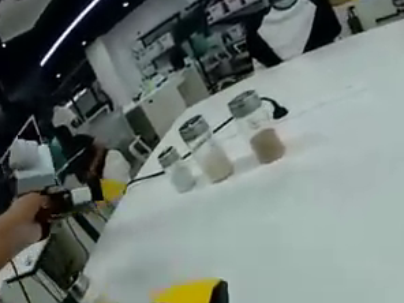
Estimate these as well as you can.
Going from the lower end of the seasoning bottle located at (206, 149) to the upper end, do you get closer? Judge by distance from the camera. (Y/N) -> Y
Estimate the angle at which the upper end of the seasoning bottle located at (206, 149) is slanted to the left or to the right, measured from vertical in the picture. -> To the left by 33 degrees
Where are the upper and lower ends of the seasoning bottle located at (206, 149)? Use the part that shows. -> (187, 120) and (225, 178)
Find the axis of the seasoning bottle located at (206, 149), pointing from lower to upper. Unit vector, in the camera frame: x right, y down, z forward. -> [-0.54, -0.79, -0.30]
